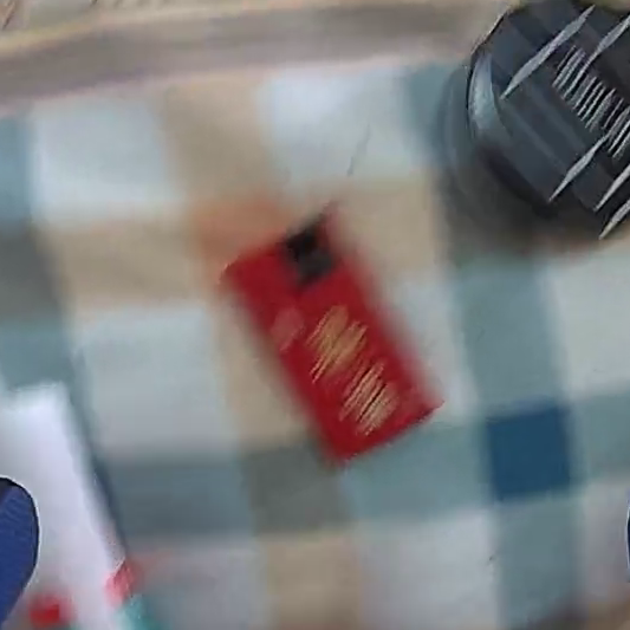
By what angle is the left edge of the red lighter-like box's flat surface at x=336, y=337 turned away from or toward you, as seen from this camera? 3° toward
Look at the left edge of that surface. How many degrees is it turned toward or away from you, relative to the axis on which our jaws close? 2° toward
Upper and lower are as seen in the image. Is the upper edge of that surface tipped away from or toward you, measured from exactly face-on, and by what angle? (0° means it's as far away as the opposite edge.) 3° toward
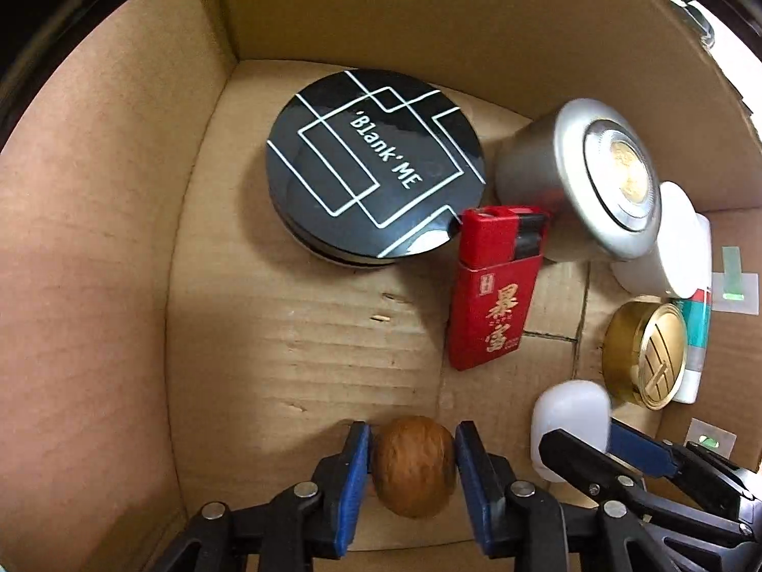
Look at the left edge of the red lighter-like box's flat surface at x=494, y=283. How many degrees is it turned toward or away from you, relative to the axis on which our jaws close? 22° toward
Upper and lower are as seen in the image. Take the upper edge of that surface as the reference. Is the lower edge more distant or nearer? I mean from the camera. more distant
